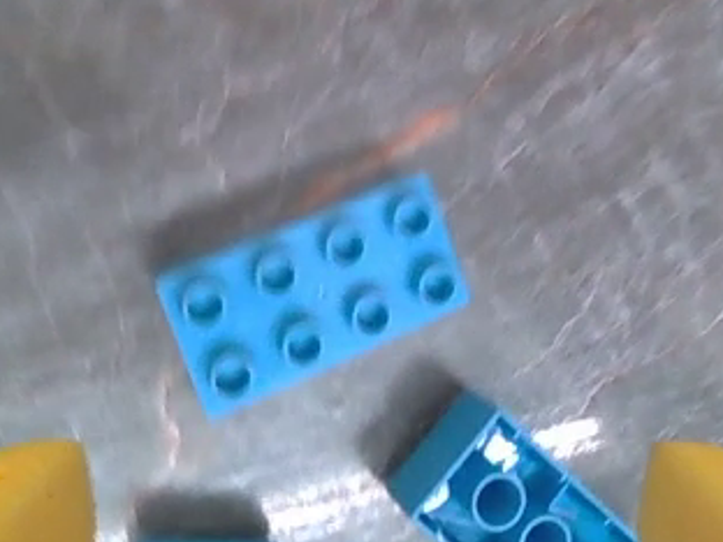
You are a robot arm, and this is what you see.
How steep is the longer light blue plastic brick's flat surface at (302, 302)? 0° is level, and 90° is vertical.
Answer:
4°
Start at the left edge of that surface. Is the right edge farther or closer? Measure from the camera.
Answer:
farther
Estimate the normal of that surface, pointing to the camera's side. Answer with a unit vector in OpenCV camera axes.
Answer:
[0.24, 0.07, -0.97]
